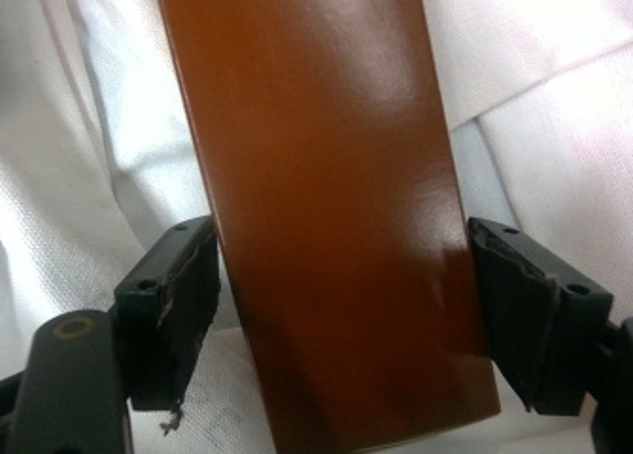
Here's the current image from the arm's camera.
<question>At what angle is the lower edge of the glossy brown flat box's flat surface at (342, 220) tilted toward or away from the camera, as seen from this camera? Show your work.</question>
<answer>Normal (right, down, forward): [0.04, 0.08, -1.00]
Result: 4° away from the camera</answer>
